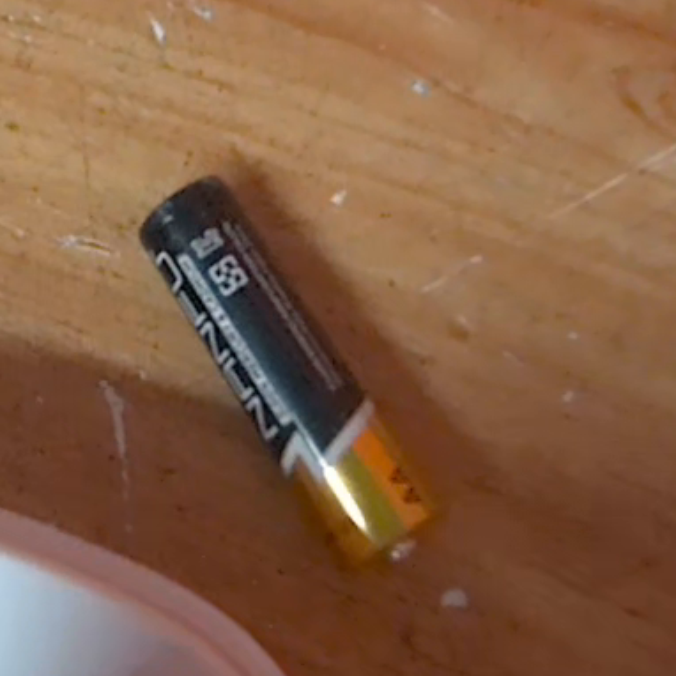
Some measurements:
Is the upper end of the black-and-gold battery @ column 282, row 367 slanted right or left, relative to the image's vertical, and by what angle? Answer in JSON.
{"direction": "left", "degrees": 32}
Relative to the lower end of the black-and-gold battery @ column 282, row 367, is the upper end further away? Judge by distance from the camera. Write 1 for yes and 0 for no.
1
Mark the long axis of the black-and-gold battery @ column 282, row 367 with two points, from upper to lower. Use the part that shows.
column 174, row 194 and column 399, row 553
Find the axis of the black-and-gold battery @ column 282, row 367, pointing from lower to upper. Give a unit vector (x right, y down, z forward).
[-0.56, -0.82, 0.16]
